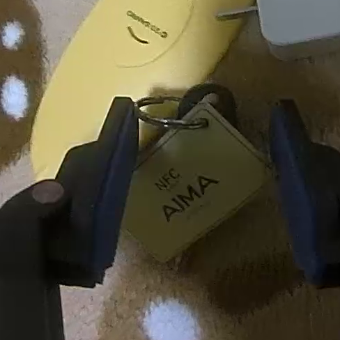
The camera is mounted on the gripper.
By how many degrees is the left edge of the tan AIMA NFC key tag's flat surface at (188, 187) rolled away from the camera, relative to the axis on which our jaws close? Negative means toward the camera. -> 4
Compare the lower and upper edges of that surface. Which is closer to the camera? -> upper
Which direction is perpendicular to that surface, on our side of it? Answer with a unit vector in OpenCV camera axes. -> (-0.15, 0.25, -0.96)
